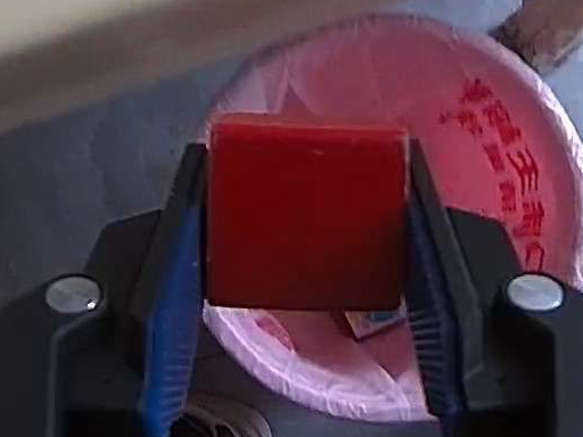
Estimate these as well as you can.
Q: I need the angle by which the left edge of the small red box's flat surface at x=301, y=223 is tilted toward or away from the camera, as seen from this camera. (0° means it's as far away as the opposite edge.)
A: toward by 1 degree
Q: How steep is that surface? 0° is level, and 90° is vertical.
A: 15 degrees
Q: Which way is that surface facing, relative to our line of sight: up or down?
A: down
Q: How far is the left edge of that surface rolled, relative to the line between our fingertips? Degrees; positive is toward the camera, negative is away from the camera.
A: 1
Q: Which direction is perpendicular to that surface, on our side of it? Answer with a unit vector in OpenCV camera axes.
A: [0.01, 0.15, -0.99]
